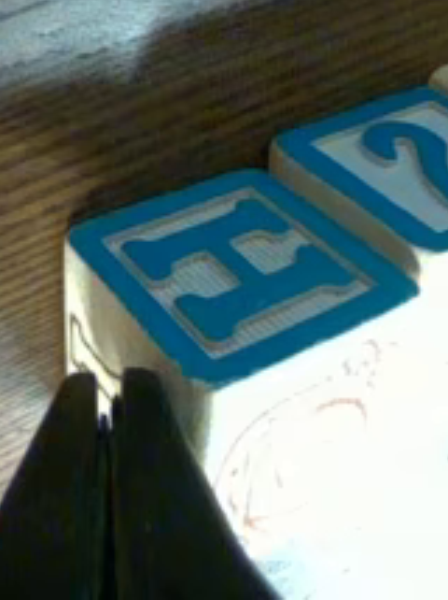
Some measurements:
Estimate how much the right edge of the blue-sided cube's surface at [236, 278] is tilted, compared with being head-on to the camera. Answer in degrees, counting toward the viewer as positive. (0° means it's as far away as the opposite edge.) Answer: -5
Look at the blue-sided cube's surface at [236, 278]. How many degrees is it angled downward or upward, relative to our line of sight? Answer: 49 degrees up
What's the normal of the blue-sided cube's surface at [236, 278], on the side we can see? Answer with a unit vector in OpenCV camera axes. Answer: x=0.05, y=-0.74, z=-0.67
